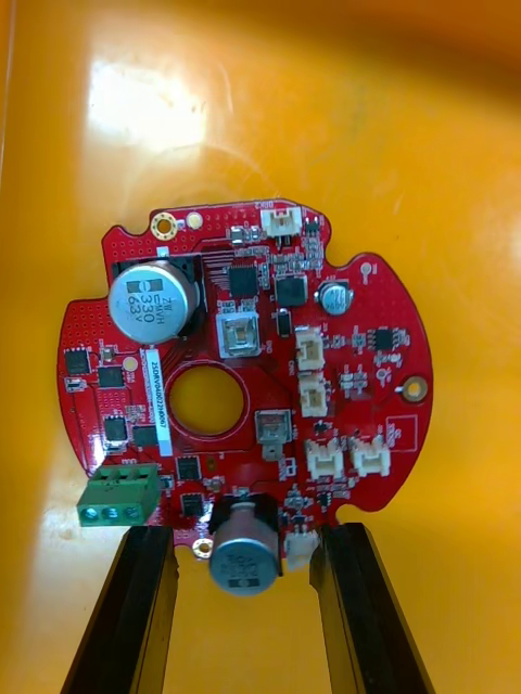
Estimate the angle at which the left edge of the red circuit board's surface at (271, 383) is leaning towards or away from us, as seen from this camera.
5 degrees towards us
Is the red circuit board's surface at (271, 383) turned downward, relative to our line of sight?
yes
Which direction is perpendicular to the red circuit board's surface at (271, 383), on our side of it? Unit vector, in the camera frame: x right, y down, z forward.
x=0.06, y=0.23, z=-0.97
